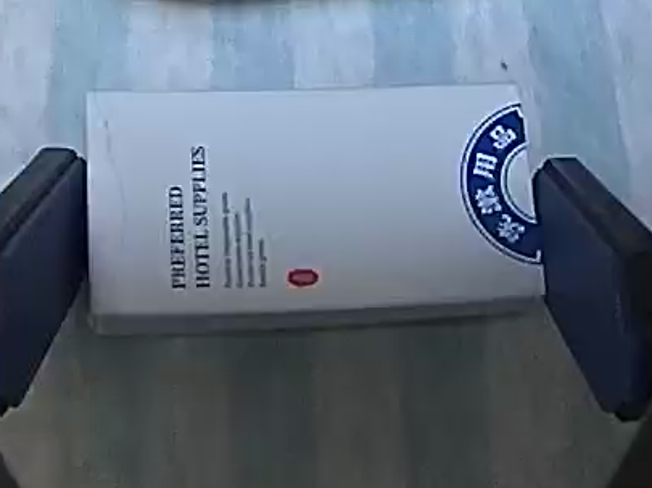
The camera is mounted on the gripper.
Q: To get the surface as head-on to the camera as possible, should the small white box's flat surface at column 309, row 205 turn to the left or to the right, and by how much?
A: turn it to the left by 6°
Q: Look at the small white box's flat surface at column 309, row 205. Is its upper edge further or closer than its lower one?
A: further
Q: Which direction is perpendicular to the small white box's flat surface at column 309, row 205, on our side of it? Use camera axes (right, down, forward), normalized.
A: (0.11, -0.17, -0.98)
